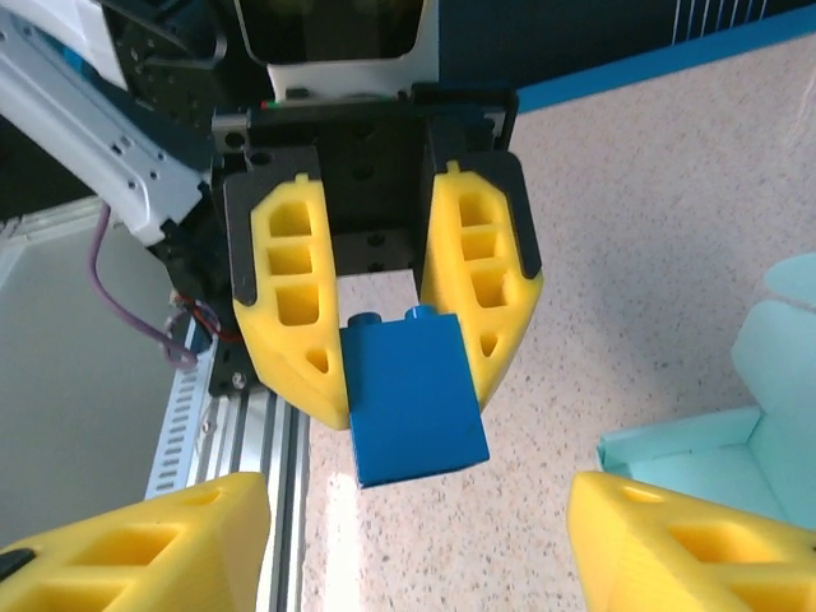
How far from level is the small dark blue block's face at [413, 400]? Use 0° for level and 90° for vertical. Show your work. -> Normal (right, down, forward): x=0.08, y=-0.39, z=-0.92
Up: x=-0.25, y=-0.61, z=-0.75
Result: 25 degrees.
